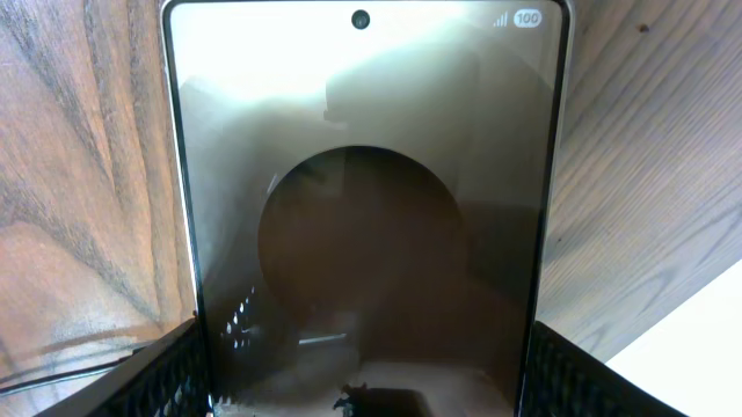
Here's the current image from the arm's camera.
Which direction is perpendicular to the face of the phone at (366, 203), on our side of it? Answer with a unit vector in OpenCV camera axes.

x=0.00, y=0.26, z=-0.97

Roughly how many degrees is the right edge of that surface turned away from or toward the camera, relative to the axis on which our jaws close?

0°.

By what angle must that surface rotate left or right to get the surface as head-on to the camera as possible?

Turn it 1° right.

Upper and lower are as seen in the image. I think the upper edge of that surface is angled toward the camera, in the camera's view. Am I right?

Yep.

